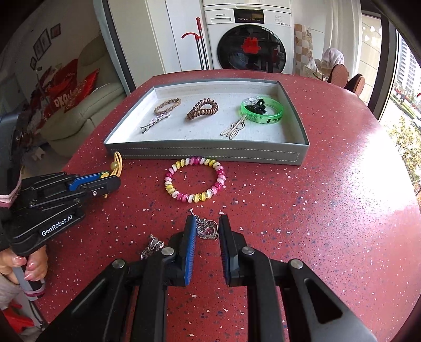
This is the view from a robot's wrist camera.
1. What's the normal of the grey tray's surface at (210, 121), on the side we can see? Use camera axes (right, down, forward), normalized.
[-0.12, -0.61, -0.78]
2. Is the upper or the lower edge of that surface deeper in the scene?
Upper
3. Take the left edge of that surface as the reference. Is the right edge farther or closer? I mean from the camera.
Closer
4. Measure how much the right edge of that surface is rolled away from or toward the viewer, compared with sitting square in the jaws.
9 deg toward
